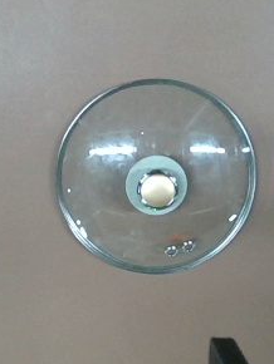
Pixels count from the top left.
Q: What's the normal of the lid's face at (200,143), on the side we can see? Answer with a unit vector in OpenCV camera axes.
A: (0.02, 0.19, -0.98)
